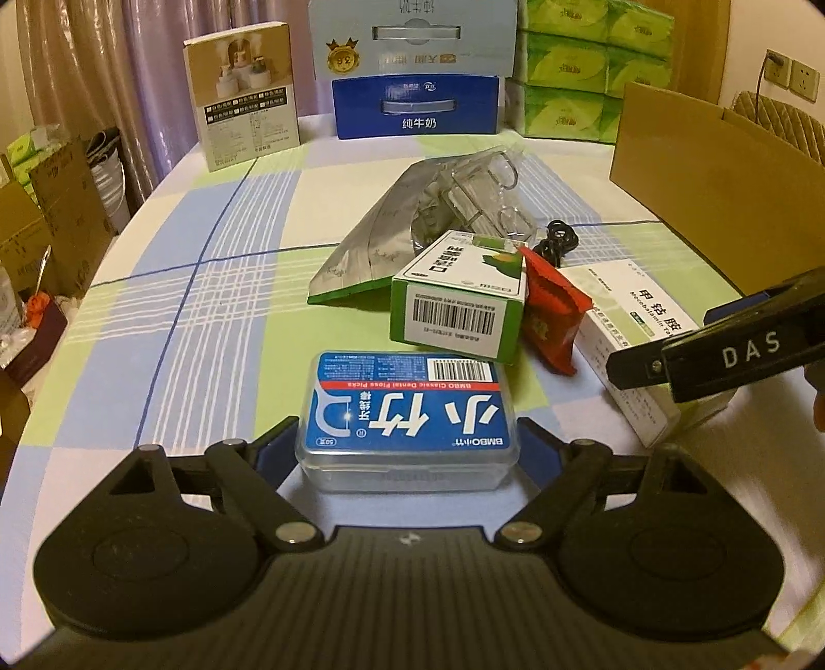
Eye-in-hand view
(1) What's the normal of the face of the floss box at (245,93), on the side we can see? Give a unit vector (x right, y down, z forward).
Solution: (0.51, 0.62, -0.59)
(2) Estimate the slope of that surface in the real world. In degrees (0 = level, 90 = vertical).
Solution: 90 degrees
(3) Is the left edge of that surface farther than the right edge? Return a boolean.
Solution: False
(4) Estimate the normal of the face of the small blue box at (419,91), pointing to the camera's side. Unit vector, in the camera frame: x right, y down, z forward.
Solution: (0.12, 0.69, -0.71)
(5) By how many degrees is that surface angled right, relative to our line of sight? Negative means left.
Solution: 8
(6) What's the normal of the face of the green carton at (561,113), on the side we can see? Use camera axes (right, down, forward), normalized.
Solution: (0.09, 0.71, -0.70)
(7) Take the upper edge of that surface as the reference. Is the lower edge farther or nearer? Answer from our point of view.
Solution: Farther
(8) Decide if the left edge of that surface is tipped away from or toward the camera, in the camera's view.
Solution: Toward
